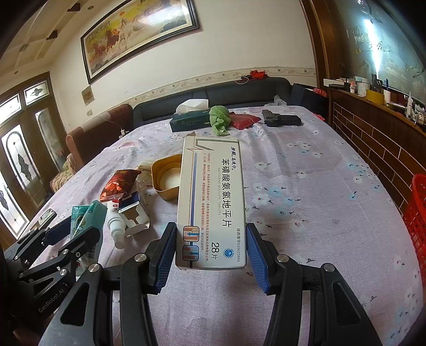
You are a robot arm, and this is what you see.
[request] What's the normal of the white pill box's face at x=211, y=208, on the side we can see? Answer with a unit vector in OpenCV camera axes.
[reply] [0.04, -0.45, -0.89]
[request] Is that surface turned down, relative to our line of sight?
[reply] No.
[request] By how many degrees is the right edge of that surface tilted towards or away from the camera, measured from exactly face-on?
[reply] Away by 2°.
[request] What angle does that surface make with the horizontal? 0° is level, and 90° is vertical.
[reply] 32°.
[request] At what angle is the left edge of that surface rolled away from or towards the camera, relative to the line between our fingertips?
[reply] Towards by 1°.
